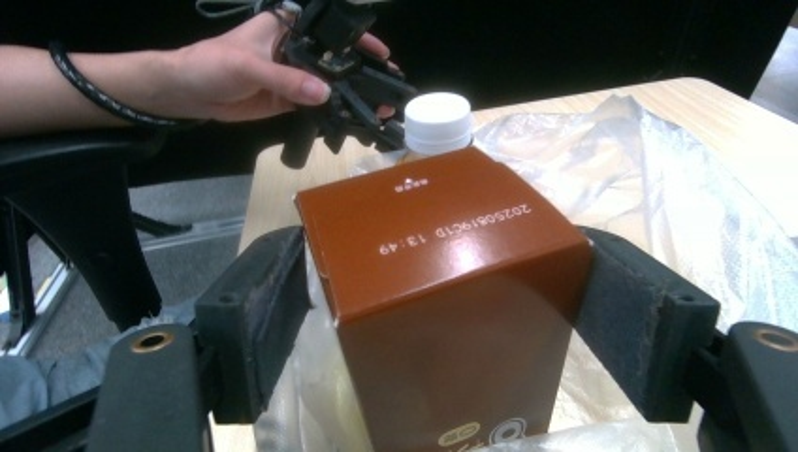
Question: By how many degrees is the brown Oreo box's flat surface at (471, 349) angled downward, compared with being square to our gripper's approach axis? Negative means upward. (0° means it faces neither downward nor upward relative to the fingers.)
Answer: 15

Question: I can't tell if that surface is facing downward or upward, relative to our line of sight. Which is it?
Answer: down

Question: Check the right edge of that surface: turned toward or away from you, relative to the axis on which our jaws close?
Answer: away

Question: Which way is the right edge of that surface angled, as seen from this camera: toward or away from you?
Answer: away

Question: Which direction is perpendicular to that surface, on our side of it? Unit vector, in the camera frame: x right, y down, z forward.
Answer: x=0.35, y=0.51, z=-0.79

